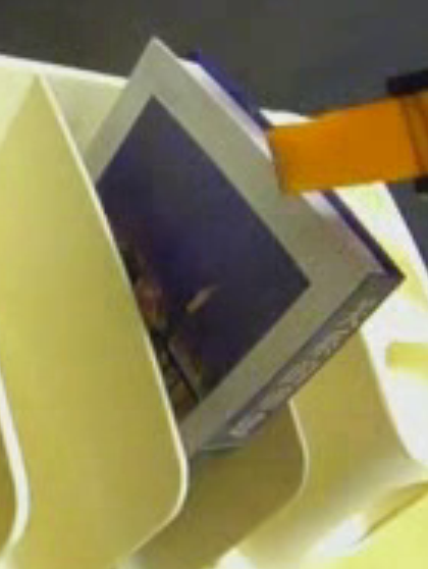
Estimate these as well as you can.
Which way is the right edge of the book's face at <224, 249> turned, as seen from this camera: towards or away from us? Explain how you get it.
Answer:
Normal (right, down, forward): [-0.66, -0.02, -0.75]
Result: towards
